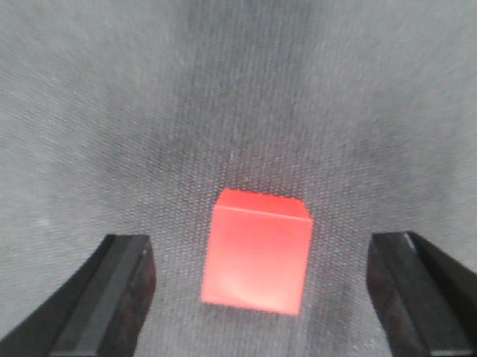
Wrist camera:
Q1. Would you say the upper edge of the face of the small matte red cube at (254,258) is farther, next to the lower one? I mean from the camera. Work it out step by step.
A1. Normal (right, down, forward): x=-0.06, y=0.10, z=-0.99
Result: No

